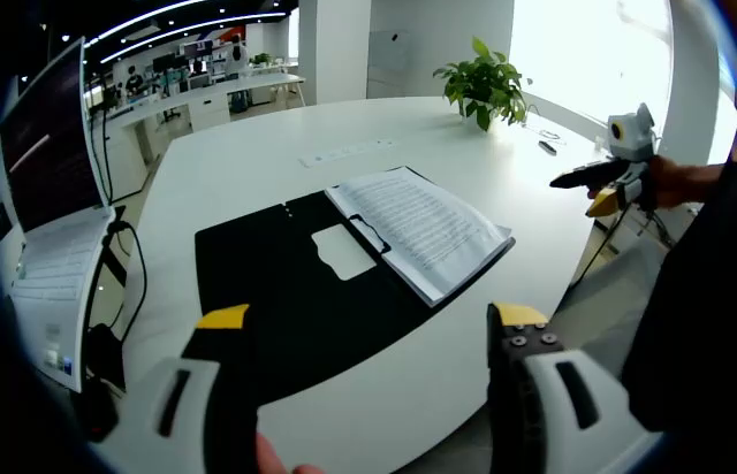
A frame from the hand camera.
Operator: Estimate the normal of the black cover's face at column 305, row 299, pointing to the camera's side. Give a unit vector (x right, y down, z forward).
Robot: x=0.03, y=-0.72, z=-0.70
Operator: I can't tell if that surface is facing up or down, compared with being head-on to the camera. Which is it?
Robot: Up
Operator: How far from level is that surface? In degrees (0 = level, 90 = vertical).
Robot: 0 degrees
